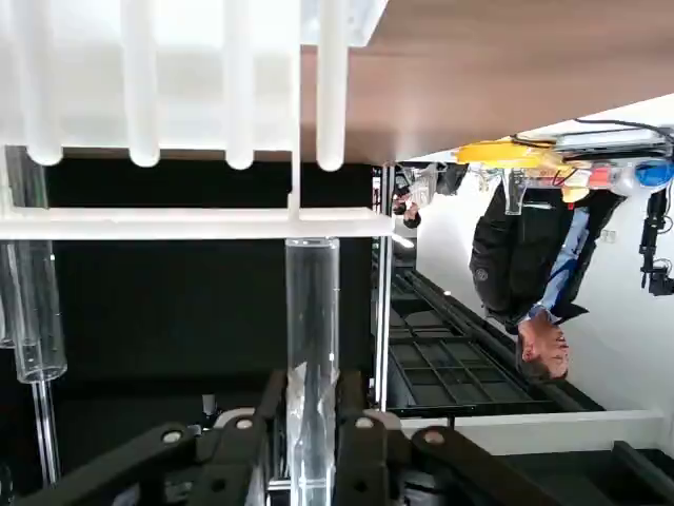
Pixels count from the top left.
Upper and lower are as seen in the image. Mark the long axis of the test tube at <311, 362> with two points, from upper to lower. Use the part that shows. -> <311, 238> and <312, 505>
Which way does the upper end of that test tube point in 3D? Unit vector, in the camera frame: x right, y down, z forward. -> x=0.00, y=-1.00, z=-0.10
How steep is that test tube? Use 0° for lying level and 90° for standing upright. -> 87°.
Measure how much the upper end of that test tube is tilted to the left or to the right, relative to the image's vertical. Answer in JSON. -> {"direction": "none", "degrees": 0}
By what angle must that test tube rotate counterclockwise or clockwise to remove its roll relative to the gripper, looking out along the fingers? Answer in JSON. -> {"turn": "CCW", "degrees": 1}
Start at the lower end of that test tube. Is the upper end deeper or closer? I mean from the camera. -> Closer.
